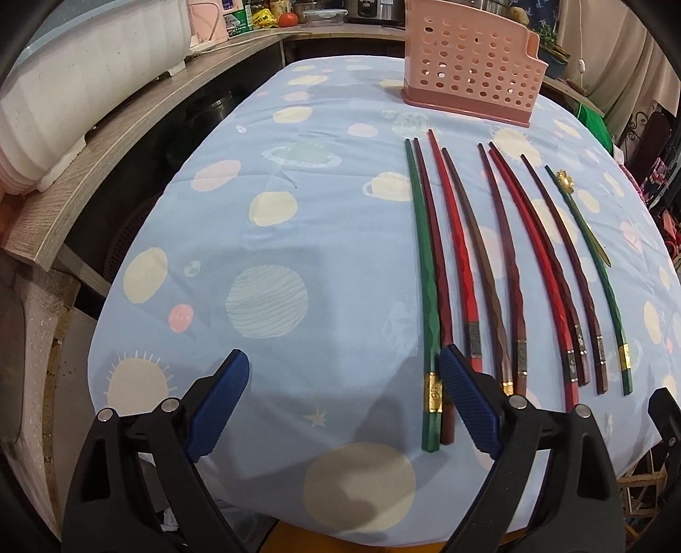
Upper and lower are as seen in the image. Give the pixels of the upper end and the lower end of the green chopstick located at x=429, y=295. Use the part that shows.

x=407, y=139 and x=429, y=452

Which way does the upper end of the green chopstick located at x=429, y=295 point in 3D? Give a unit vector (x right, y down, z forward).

(0.09, -0.87, 0.49)

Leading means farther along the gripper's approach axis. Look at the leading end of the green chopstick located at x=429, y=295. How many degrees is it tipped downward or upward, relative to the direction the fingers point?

Up by 45°.

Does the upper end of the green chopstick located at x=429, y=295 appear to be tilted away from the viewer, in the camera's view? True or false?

True.

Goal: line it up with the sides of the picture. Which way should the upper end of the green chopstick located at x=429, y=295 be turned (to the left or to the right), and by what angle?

Turn it right by 4°.

